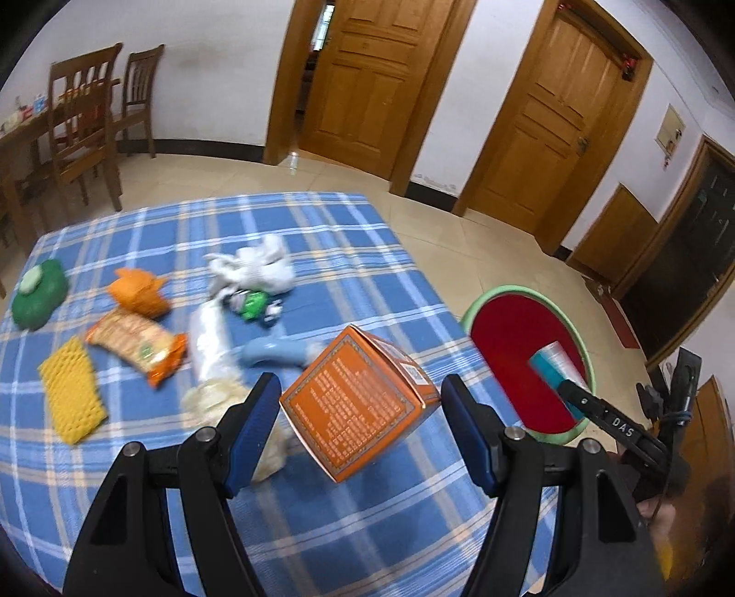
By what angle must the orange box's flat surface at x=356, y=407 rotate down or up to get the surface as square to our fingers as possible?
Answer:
Turn it down by 29°
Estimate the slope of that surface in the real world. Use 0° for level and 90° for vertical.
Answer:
45°
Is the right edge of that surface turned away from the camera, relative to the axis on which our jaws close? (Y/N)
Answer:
N
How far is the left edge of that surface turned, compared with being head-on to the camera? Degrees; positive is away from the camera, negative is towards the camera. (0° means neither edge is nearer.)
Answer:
23
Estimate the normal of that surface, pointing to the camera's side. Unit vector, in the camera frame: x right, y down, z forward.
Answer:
(-0.36, -0.24, -0.90)
